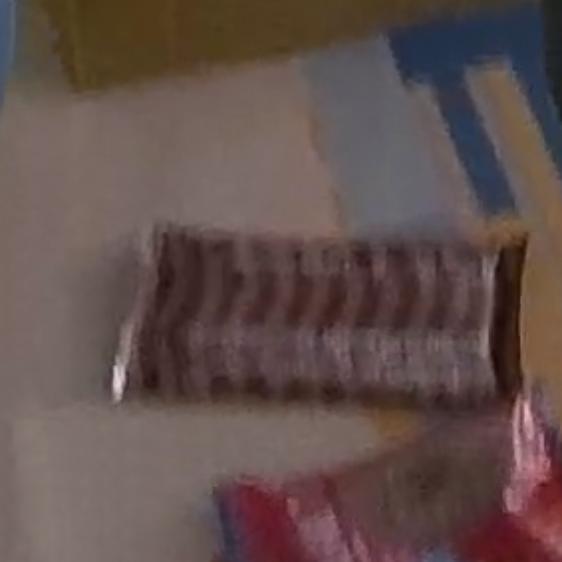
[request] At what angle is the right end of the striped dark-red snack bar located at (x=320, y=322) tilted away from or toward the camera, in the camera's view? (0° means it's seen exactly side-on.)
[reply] Away by 1 deg.
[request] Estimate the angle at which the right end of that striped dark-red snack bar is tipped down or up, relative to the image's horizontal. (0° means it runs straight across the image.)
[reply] Down by 2 deg.
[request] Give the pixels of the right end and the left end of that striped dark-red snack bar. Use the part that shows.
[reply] (x=526, y=324) and (x=115, y=308)
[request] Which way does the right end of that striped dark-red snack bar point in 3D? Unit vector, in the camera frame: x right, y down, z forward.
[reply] (1.00, 0.06, -0.01)
